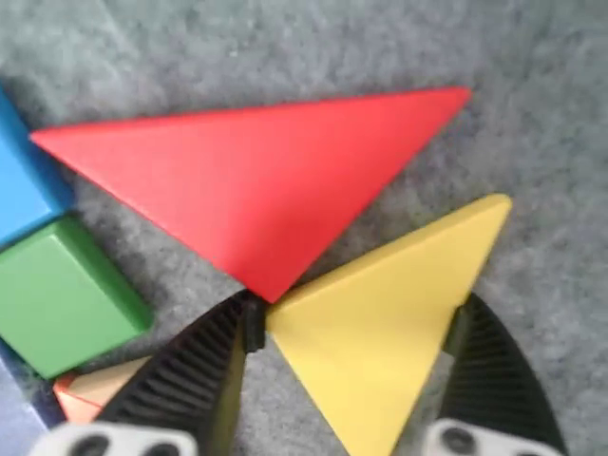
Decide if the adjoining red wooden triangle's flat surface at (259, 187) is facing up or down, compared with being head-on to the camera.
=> Down
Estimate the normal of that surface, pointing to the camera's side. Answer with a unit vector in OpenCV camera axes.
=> x=0.04, y=0.37, z=-0.93
